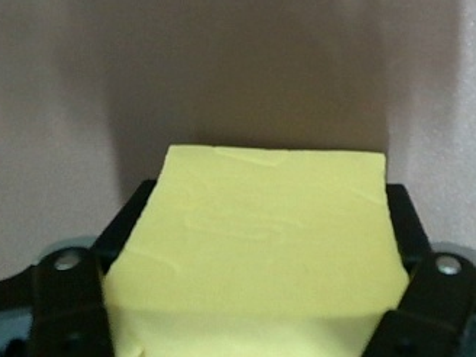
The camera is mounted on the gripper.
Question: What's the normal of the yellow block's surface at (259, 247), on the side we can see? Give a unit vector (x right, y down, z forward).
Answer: (-0.02, -0.81, -0.59)

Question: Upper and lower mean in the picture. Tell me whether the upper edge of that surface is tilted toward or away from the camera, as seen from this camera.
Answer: Away.

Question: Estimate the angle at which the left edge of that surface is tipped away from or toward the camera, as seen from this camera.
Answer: 1° away.

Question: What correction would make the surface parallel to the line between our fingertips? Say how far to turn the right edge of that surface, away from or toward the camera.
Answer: Turn it 3° toward the camera.

